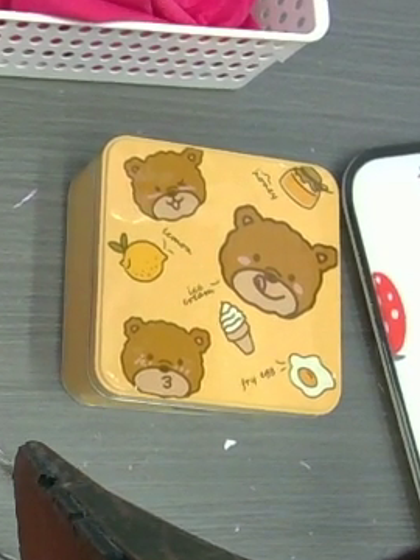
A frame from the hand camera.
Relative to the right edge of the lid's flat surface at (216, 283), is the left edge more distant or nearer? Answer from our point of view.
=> nearer
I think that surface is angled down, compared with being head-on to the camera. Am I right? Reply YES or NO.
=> NO
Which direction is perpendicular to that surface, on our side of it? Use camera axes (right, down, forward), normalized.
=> [0.53, -0.27, -0.80]
